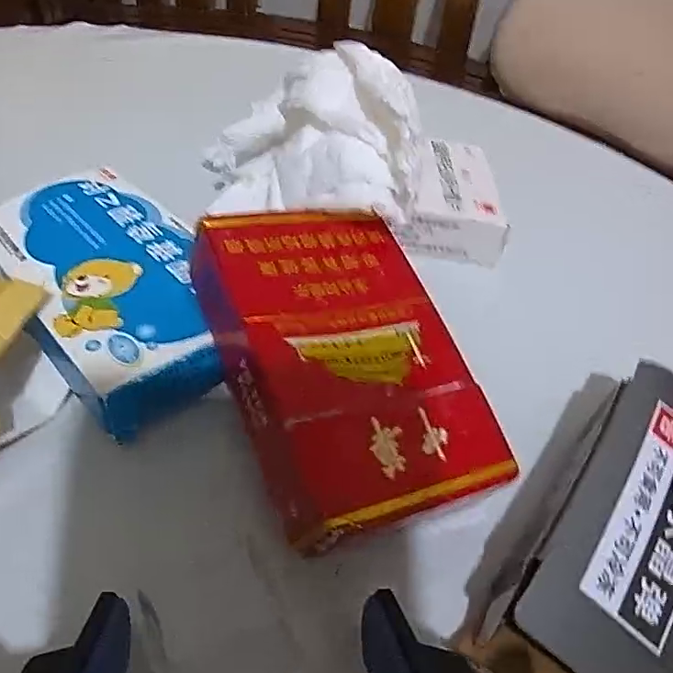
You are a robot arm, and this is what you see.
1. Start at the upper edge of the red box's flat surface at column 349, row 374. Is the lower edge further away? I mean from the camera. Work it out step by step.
Normal (right, down, forward): [0.26, -0.54, -0.80]
Result: no
